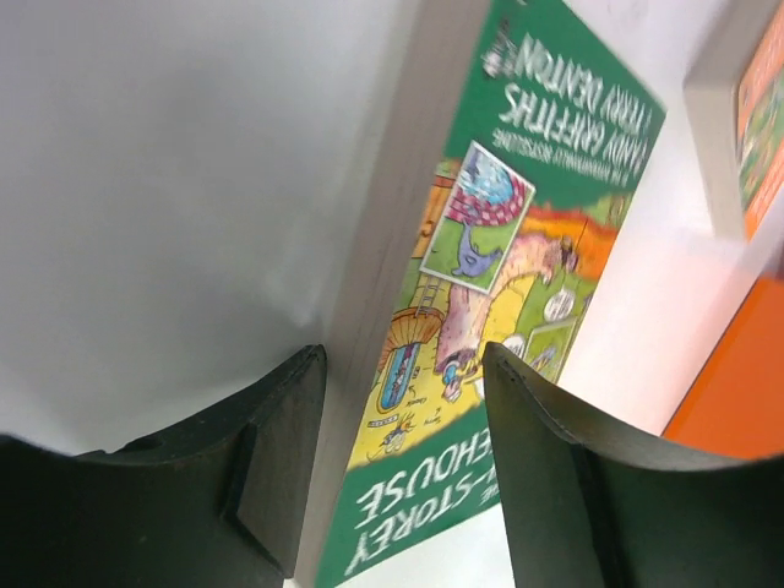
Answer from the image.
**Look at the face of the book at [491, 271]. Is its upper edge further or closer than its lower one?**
closer

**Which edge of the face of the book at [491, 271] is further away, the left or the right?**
the right edge

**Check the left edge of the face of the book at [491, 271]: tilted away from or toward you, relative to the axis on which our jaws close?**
toward me

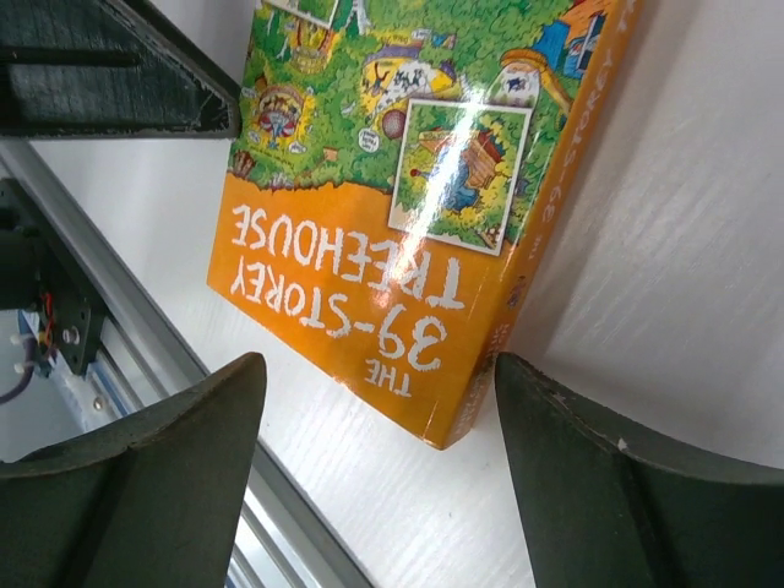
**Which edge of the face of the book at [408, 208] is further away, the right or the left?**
the left edge

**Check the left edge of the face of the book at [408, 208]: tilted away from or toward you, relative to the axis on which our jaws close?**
away from me

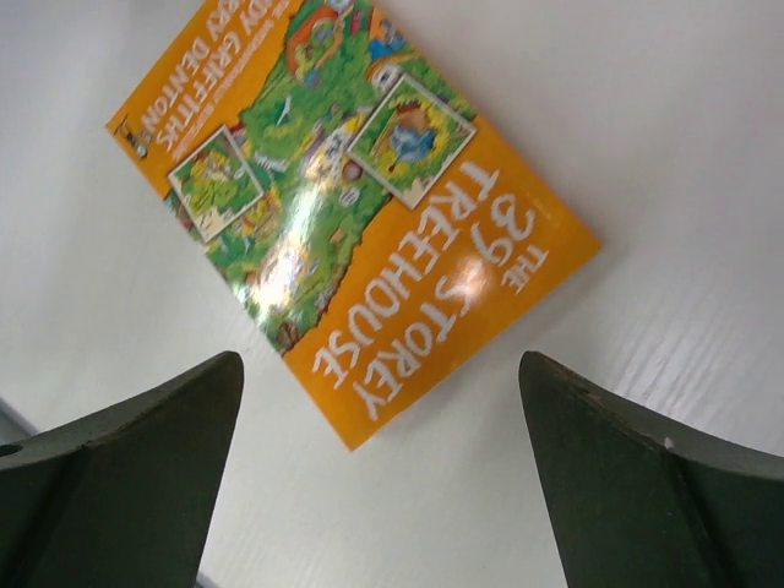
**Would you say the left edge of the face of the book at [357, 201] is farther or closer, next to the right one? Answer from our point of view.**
farther

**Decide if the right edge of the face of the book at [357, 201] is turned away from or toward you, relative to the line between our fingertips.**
toward me

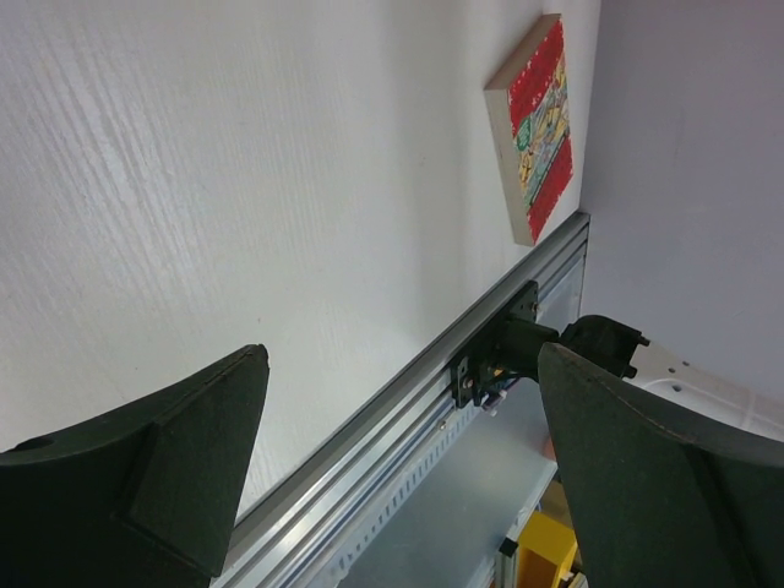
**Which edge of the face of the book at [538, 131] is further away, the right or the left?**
the right edge

